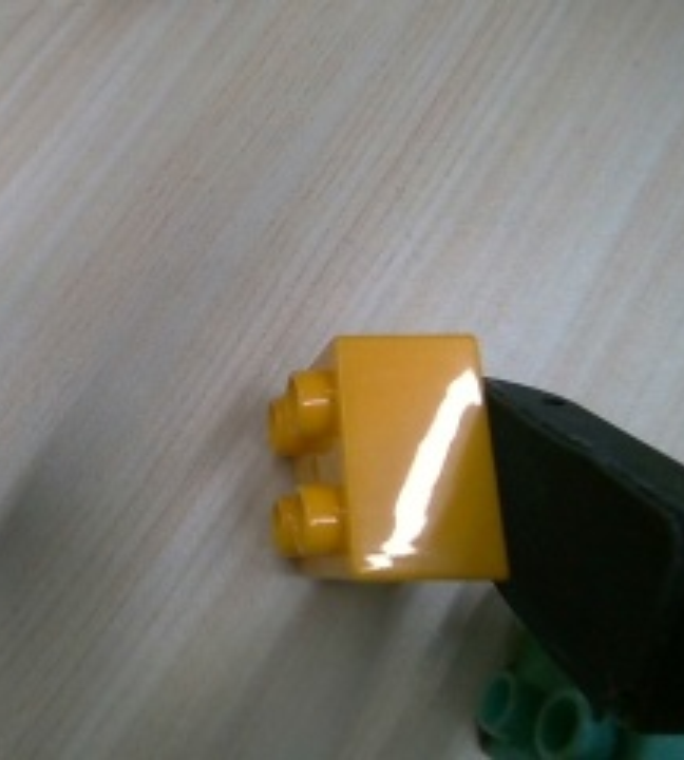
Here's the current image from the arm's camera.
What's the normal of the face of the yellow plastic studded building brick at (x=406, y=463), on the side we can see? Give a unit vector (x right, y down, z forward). [0.30, -0.27, -0.91]
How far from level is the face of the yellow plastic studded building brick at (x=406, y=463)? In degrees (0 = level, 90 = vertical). 3 degrees.
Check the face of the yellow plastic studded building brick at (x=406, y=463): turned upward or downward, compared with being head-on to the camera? Up.
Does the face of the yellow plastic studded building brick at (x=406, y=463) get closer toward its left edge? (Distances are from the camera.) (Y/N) Y
